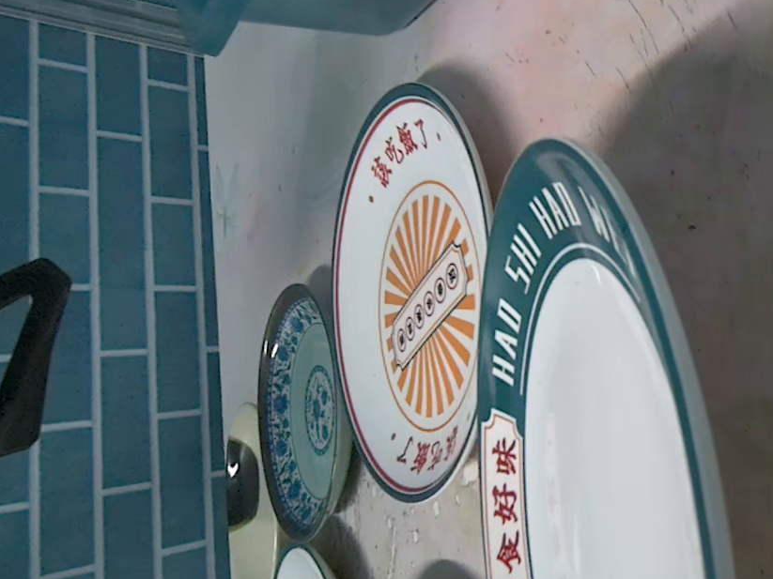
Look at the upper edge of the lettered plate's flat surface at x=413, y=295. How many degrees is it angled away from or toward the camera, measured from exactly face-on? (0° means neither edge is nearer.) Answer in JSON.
{"direction": "toward", "degrees": 2}
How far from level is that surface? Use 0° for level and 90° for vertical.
1°
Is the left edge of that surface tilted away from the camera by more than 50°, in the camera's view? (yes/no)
yes
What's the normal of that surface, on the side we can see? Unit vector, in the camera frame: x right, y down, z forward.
x=-0.93, y=0.01, z=-0.38
